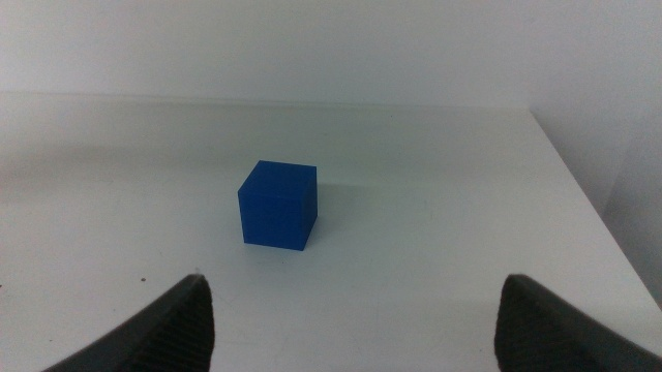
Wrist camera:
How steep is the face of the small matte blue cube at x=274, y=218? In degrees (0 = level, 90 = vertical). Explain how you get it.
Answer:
Normal (right, down, forward): [-0.21, 0.63, -0.75]
Up: [0.02, -0.83, -0.56]
Result: 83 degrees
